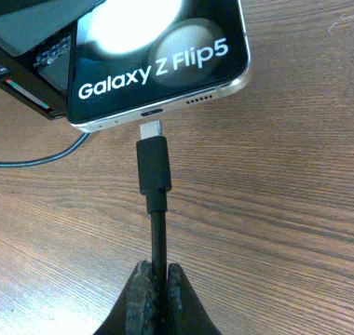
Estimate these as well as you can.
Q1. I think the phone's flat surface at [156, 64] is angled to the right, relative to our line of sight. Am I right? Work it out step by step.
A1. Normal (right, down, forward): [-0.34, -0.24, -0.91]
Result: no

